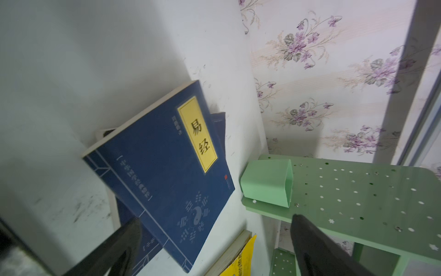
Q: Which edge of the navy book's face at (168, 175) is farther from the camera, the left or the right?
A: right
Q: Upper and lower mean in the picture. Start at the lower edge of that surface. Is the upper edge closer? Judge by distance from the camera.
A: yep
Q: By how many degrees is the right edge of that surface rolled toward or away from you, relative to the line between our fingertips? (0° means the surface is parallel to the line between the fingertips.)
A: 55 deg away
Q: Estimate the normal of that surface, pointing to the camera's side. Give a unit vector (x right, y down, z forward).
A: [0.84, 0.08, -0.54]
